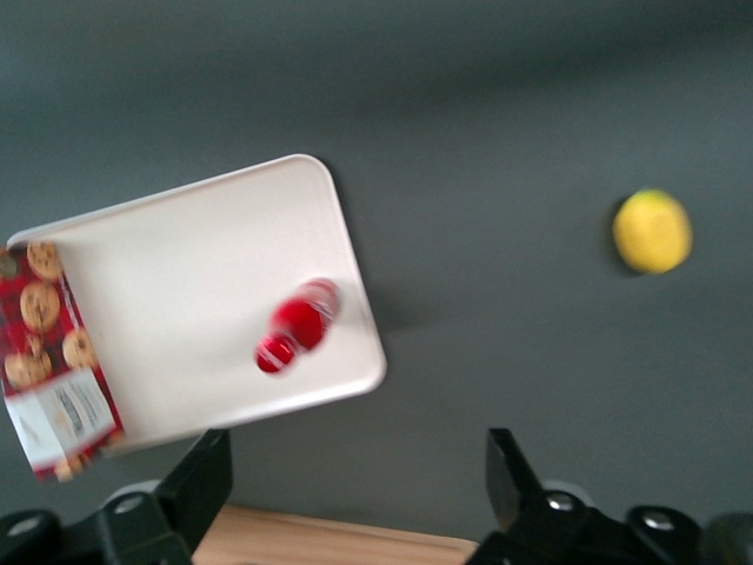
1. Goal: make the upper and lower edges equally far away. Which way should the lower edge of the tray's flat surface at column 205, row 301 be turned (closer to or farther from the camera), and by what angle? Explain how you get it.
Normal (right, down, forward): x=-0.02, y=0.15, z=-0.99
Result: turn it closer to the camera by 12 degrees
